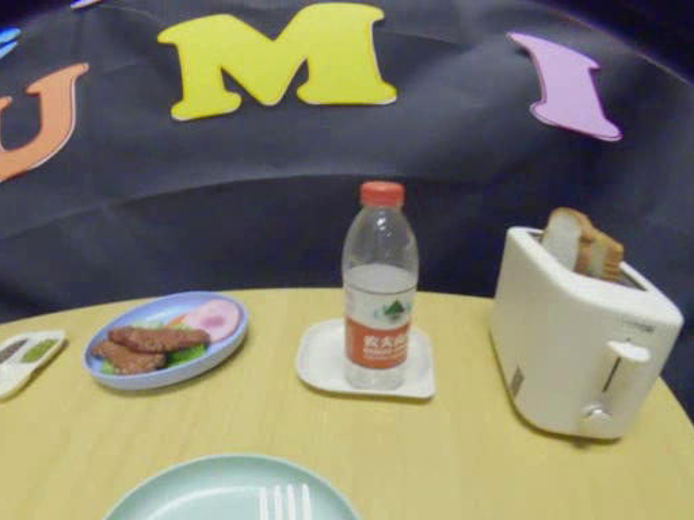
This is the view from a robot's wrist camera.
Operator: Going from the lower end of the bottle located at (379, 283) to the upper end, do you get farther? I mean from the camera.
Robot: no
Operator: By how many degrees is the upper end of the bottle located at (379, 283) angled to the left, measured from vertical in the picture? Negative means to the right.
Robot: -1
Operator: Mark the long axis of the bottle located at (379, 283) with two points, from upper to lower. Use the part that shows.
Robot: (378, 181) and (375, 390)
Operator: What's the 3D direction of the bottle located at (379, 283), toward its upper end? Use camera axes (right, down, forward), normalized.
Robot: [-0.01, -0.96, -0.26]
